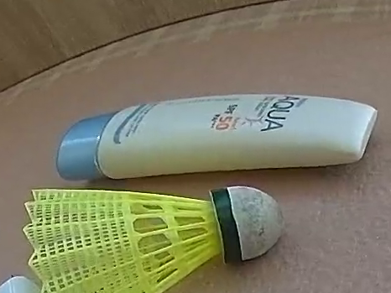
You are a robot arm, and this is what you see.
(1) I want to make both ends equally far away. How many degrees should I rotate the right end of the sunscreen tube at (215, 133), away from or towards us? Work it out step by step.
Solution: Ends: right (377, 133); left (55, 158)
Axis, left to right (right, down, forward): (0.87, -0.08, -0.49)
Result: Turn it 30° away from us
